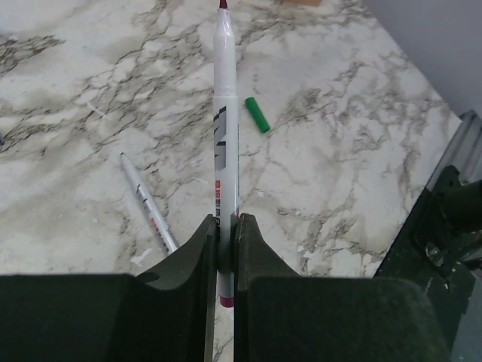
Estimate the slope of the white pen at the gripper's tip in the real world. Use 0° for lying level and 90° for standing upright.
35°
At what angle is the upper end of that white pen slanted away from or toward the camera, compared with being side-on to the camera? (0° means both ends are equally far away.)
toward by 13°
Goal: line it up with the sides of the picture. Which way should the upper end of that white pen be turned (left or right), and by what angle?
0°
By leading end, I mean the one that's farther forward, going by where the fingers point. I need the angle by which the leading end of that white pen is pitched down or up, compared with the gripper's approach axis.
up by 55°
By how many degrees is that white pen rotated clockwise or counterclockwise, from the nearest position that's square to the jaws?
clockwise by 1°
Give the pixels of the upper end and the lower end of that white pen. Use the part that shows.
(224, 0) and (227, 307)
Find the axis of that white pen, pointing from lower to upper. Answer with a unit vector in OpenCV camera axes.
[0.00, -0.97, -0.25]
